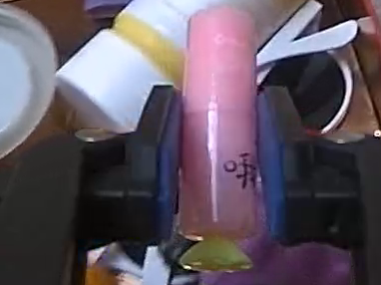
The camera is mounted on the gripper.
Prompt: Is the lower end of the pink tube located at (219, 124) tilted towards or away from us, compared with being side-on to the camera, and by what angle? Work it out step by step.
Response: Ends: lower (221, 240); upper (218, 7)
Axis, upper to lower (right, down, forward): [-0.02, 0.82, -0.57]
Result: 37° towards

